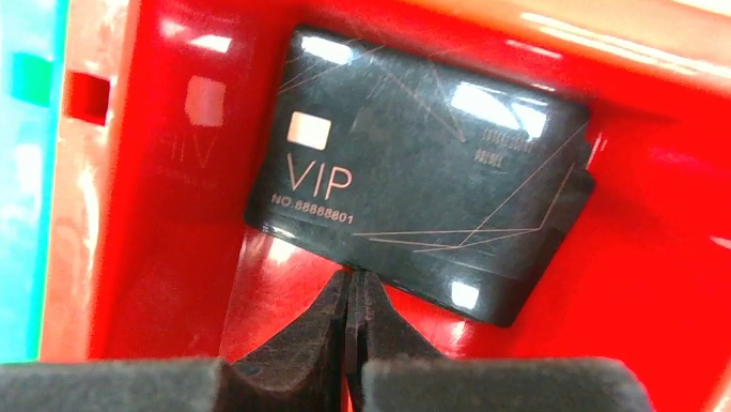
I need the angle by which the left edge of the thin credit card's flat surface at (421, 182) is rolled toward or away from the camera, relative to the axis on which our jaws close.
5° away.
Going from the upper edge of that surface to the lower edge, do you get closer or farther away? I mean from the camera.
Farther away.
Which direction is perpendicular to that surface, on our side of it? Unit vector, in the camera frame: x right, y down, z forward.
(-0.10, 0.25, -0.96)
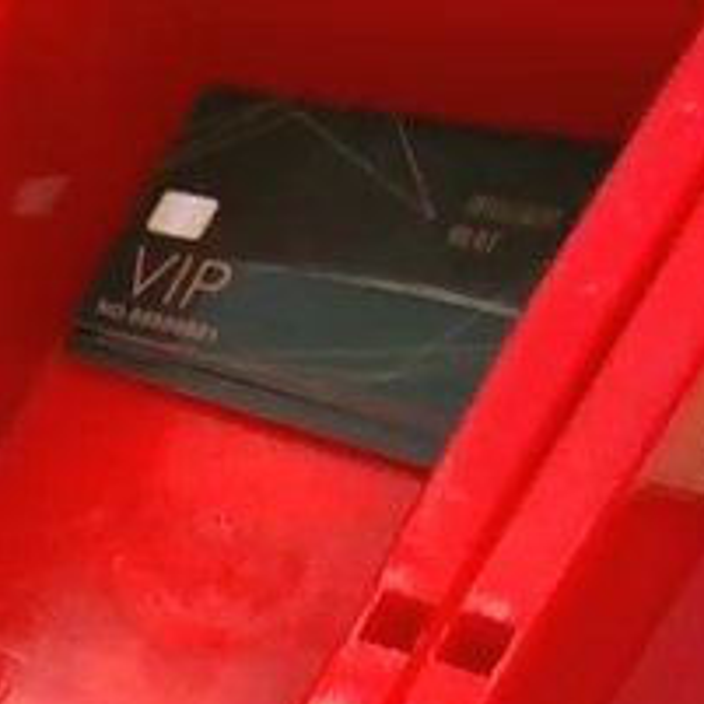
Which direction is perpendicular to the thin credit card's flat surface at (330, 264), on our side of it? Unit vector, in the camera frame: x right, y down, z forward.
(-0.14, -0.47, -0.87)
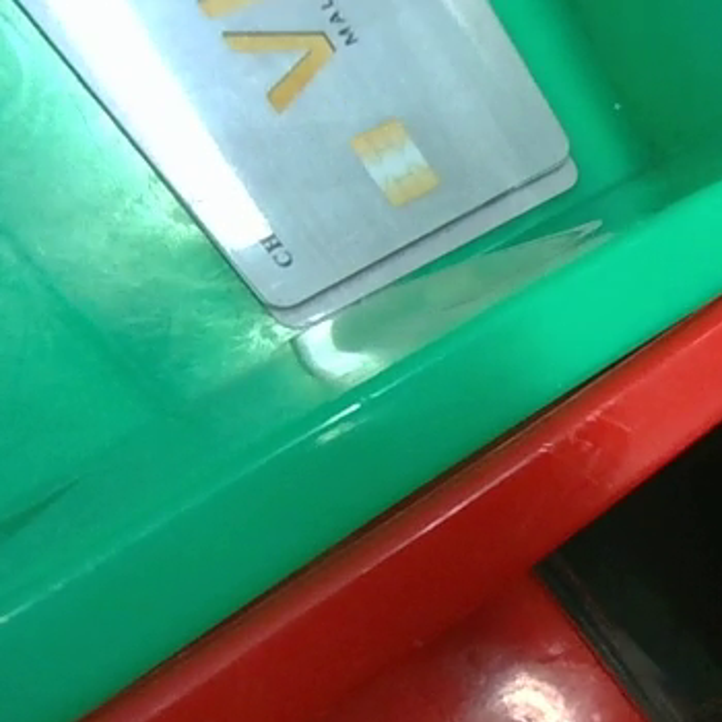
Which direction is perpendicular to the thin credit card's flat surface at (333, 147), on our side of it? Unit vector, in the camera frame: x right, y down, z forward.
(0.10, -0.02, -0.99)
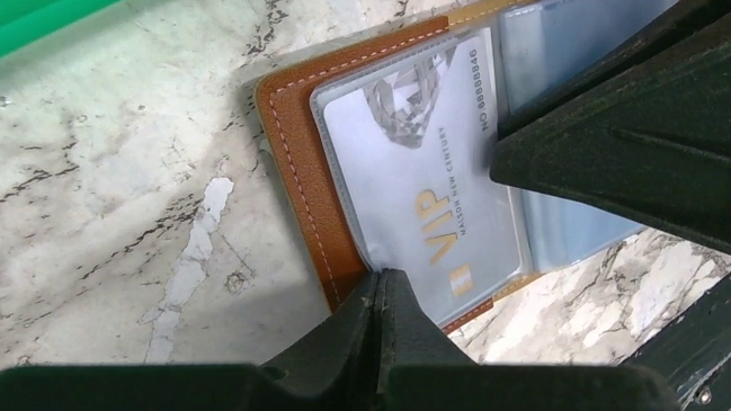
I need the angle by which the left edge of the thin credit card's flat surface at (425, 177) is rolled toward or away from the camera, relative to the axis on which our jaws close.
29° toward.
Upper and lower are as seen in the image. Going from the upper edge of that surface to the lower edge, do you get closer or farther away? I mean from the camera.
Farther away.
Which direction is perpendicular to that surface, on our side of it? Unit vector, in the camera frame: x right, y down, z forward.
(0.43, 0.27, -0.86)
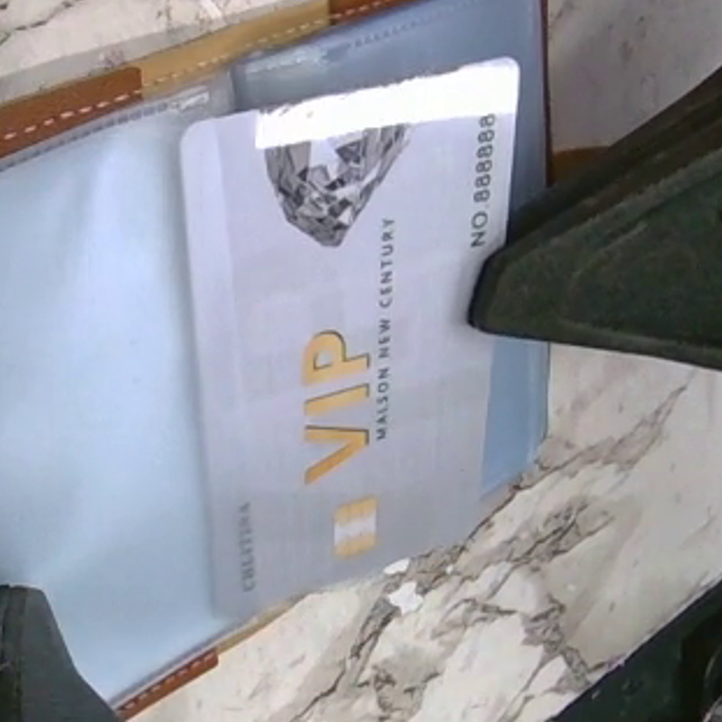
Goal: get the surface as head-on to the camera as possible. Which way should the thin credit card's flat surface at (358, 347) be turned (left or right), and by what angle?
Turn it 38° left.
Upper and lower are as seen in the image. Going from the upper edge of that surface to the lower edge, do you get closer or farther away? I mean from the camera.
Farther away.
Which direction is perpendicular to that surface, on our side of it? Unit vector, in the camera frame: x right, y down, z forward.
(0.59, 0.32, -0.74)
